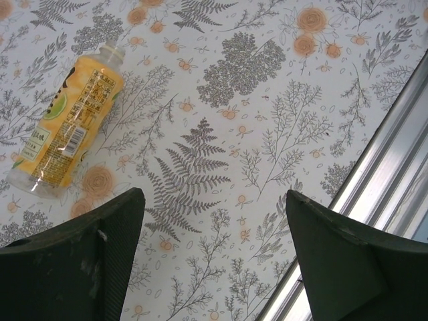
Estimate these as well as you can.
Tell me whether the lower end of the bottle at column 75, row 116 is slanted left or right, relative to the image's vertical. left
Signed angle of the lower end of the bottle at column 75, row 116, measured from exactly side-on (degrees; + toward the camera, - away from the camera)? 7
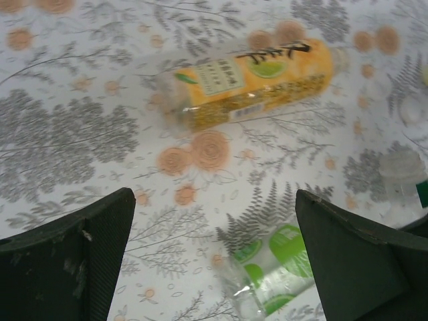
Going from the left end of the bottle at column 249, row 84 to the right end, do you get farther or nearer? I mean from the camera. farther
